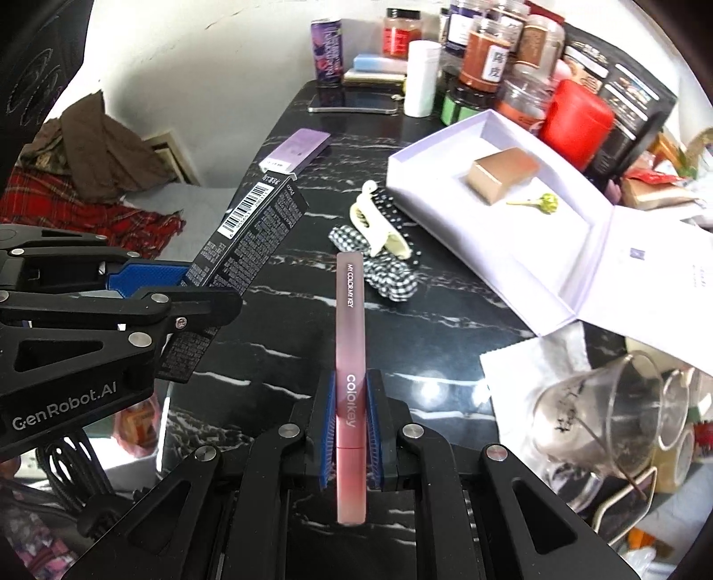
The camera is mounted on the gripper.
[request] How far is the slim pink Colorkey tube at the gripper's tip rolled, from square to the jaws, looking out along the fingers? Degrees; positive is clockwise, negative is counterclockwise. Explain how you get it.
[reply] Ends: upper (350, 252); lower (351, 524)
Axis, lower to upper (right, down, forward): (-0.01, -0.94, 0.33)
Fingers: (-0.02, -0.21, 0.98)
Result: 0
